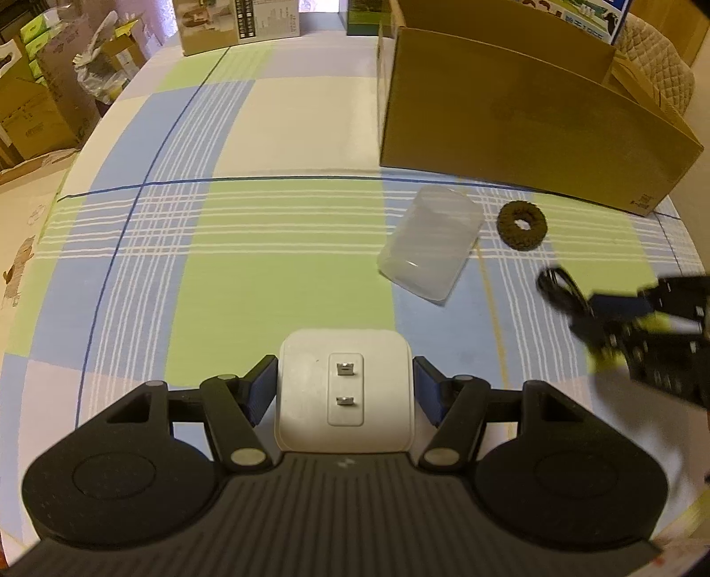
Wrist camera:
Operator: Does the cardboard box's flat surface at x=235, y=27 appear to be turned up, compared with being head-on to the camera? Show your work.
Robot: Normal (right, down, forward): [0.23, 0.89, -0.38]
Result: no
